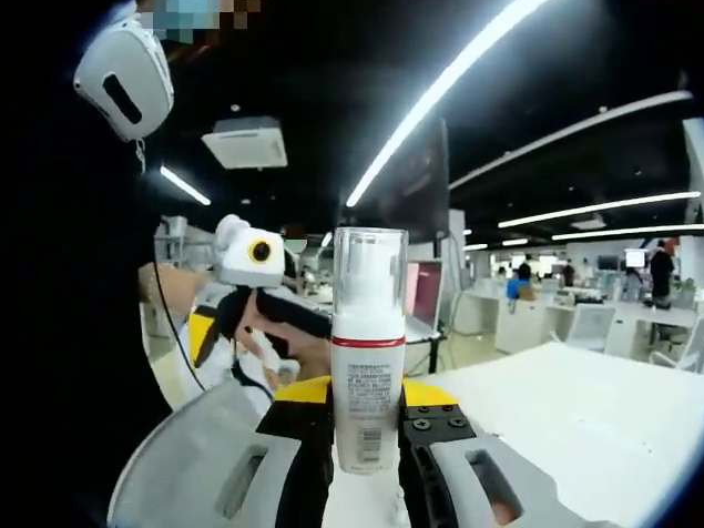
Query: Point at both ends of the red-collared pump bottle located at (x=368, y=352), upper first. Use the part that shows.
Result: (x=372, y=228) and (x=363, y=474)
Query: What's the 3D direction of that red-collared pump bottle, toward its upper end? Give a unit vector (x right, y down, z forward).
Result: (0.03, -1.00, 0.02)
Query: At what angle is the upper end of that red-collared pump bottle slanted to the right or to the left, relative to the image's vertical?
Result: 2° to the right.
